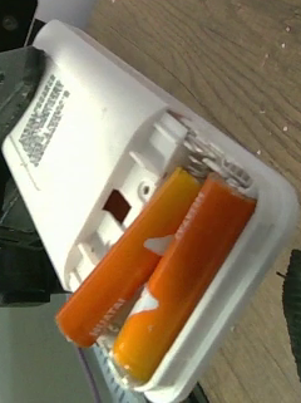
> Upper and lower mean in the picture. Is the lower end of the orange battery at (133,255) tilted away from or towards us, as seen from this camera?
away
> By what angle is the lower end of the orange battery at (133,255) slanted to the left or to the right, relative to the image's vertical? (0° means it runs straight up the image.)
left by 37°
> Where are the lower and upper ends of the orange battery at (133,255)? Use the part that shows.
(70,340) and (191,176)
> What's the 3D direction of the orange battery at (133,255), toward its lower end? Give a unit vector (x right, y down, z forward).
x=-0.60, y=0.79, z=0.09
